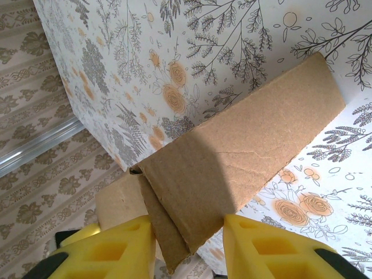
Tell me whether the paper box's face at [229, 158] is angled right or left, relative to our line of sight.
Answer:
right
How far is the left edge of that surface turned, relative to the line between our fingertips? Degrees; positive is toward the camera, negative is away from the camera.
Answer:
24
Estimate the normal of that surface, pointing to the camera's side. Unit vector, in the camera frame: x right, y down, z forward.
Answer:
x=0.40, y=-0.19, z=-0.90
